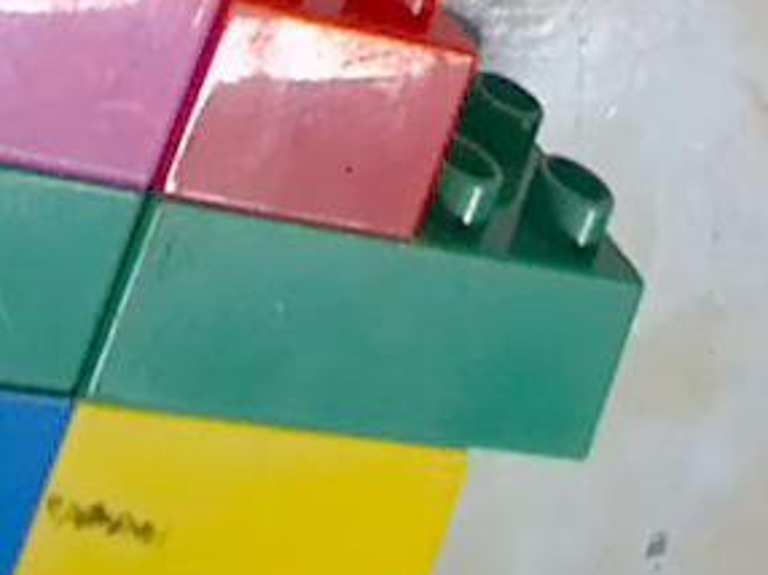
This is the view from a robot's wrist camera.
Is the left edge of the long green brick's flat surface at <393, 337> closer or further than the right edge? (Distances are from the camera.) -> closer
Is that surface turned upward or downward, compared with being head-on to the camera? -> down
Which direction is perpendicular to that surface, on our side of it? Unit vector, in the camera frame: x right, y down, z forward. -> (0.44, 0.56, -0.71)
